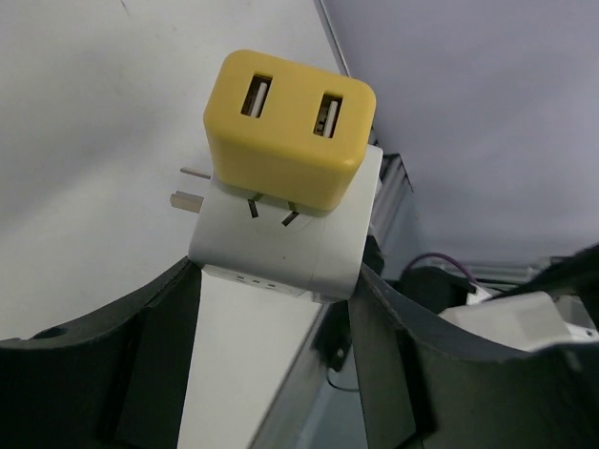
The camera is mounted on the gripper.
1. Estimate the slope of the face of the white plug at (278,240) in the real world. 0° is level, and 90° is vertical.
49 deg
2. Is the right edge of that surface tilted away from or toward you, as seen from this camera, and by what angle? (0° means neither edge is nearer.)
1 deg away
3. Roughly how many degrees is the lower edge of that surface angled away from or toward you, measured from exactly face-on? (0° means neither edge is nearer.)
4 deg toward
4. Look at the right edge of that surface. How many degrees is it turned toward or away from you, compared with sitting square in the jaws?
3 deg away
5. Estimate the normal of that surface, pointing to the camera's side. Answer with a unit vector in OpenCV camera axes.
[0.07, -0.12, -0.99]
